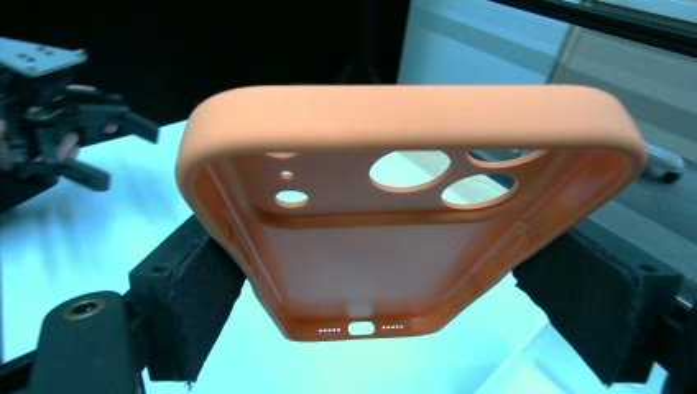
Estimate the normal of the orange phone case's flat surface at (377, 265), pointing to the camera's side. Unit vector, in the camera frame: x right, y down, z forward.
x=0.02, y=0.84, z=-0.54
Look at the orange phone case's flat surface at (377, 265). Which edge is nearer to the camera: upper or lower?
upper
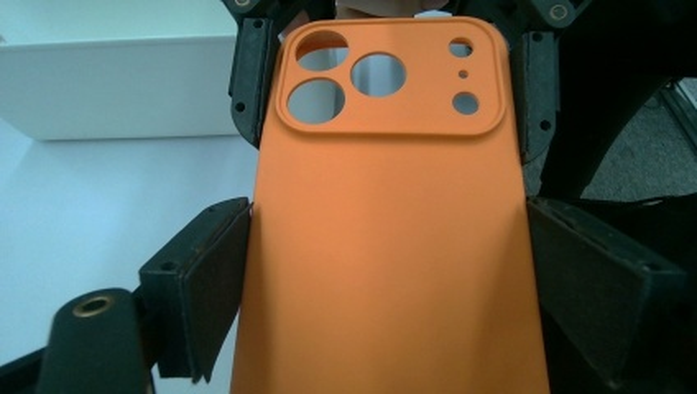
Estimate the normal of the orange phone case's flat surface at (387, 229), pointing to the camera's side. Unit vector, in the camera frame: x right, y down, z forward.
x=-0.07, y=-0.27, z=-0.96
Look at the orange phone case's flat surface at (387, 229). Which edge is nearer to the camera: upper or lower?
lower
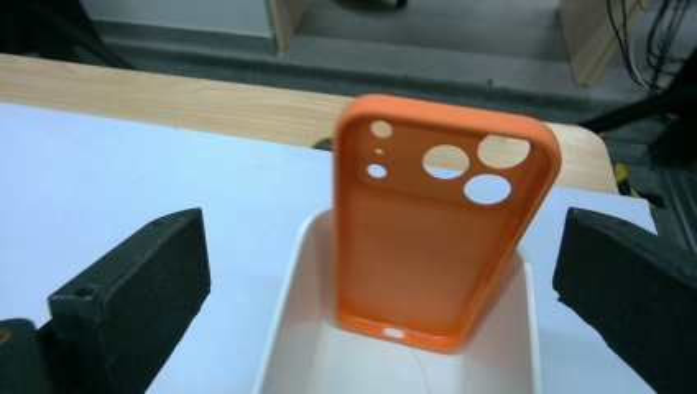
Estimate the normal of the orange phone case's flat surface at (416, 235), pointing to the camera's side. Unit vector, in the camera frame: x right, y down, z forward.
x=-0.24, y=0.66, z=-0.71
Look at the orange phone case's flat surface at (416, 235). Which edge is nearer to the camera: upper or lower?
upper
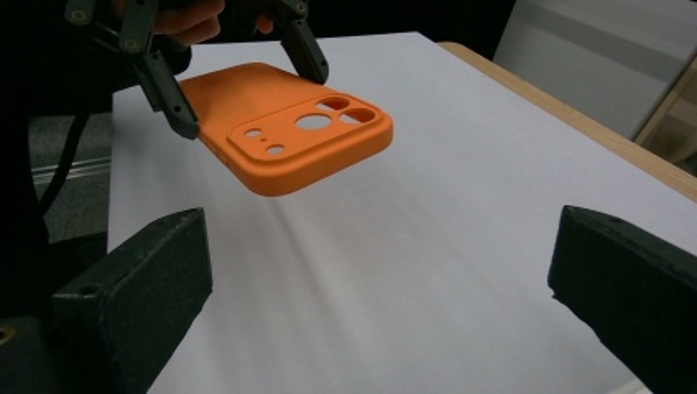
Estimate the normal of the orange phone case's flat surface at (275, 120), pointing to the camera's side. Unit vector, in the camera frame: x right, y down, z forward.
x=-0.07, y=-0.79, z=-0.62
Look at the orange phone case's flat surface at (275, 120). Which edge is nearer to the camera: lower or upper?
lower
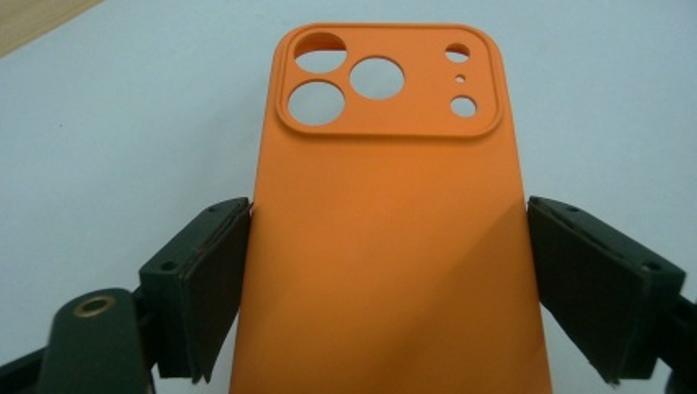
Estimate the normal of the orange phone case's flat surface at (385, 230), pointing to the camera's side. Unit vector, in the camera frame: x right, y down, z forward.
x=-0.01, y=-0.36, z=-0.93
